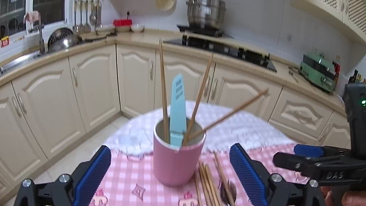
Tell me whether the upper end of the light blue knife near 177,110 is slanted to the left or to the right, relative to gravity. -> To the left
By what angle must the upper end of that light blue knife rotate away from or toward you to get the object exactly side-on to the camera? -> Turn it toward me by 1 degree
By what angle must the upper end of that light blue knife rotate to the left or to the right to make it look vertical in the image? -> 0 degrees
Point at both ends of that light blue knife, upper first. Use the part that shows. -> 178,73 and 177,147
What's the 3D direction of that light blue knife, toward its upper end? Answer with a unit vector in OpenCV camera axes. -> [0.00, -1.00, 0.06]
